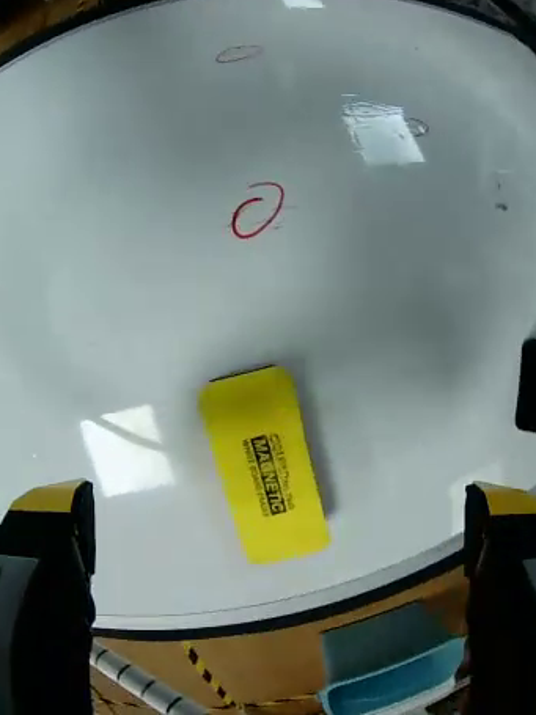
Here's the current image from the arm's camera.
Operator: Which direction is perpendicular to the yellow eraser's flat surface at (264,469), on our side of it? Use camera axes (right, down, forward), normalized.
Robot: (0.05, -0.01, -1.00)
